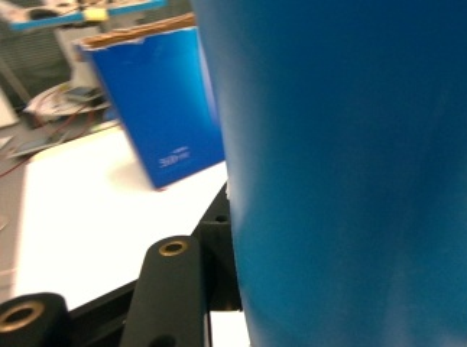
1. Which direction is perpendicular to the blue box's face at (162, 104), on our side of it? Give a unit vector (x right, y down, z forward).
[0.38, 0.43, -0.82]
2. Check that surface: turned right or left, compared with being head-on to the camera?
right
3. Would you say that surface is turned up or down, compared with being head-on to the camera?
down
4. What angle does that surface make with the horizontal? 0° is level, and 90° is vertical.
90°
